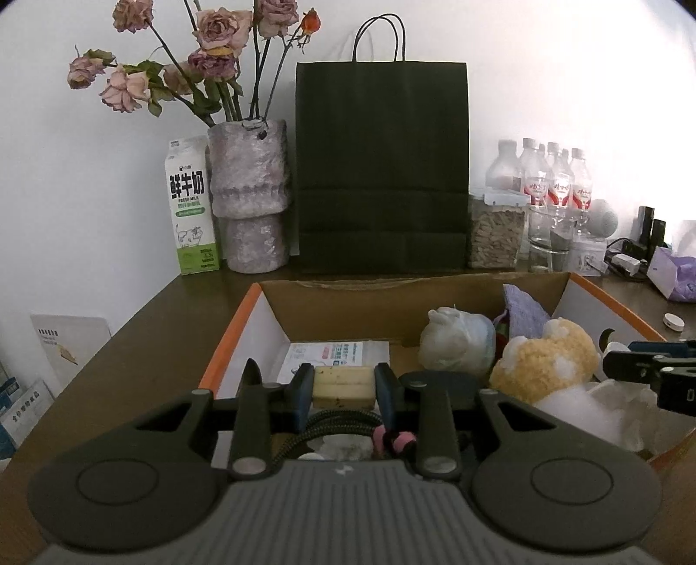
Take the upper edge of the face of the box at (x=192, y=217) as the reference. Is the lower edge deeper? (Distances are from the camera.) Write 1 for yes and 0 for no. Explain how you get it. Normal (right, down, forward): [0.23, 0.35, -0.91]
Result: 1
